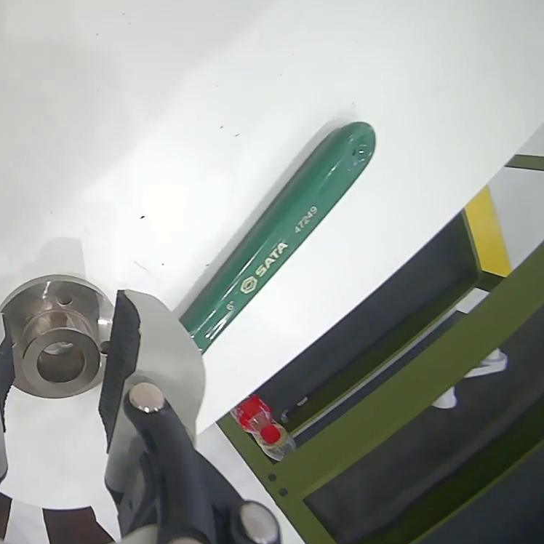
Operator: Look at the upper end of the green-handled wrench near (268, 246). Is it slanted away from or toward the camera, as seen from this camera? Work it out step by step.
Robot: Ends: upper (369, 125); lower (187, 339)
Axis, lower to upper (right, down, forward): [0.62, -0.78, 0.12]
Result: away
